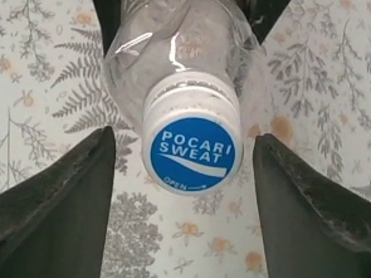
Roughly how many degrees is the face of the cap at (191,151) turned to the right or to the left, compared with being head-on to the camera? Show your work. Normal (right, down, forward): [0.04, 0.45, -0.89]
Result: 4° right.
